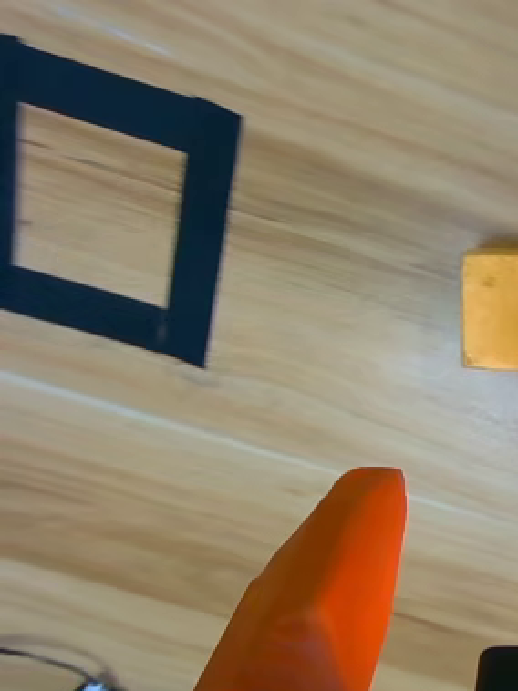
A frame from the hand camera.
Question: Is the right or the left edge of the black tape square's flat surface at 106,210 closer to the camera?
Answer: right

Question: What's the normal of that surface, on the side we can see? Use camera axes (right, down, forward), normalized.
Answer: (-0.43, 0.19, -0.88)

